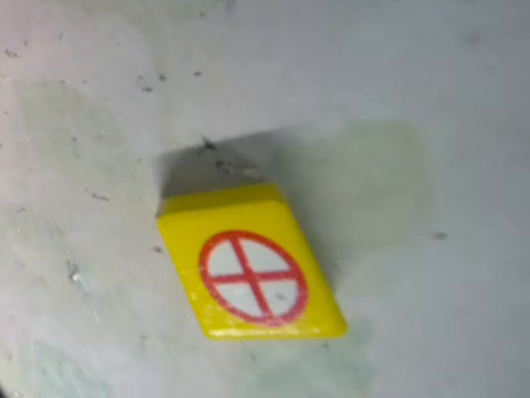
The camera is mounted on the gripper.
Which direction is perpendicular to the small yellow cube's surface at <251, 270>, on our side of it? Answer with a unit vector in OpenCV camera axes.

[-0.02, 0.22, -0.98]

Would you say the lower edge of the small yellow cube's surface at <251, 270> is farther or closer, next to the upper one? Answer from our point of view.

farther

